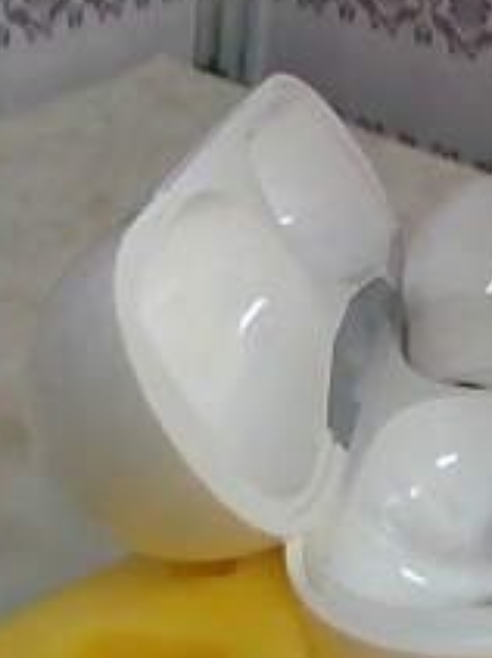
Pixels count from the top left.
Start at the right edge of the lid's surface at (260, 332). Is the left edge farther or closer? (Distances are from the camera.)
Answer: Closer
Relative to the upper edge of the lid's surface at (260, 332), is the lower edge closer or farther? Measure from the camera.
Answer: Closer
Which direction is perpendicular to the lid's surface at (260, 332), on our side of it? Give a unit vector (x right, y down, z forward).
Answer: (0.77, -0.46, -0.44)
